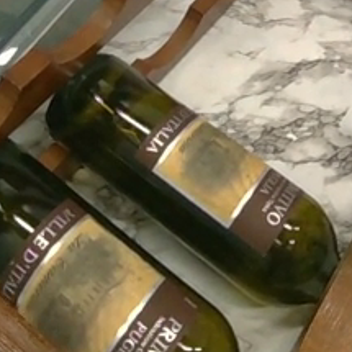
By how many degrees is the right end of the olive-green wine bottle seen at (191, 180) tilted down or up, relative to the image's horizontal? 38 deg down
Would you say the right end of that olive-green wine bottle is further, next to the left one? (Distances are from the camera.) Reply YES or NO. NO
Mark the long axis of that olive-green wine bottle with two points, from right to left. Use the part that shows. (326, 285) and (65, 83)
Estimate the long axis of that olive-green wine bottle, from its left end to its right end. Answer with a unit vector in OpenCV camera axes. x=0.79, y=0.59, z=-0.18
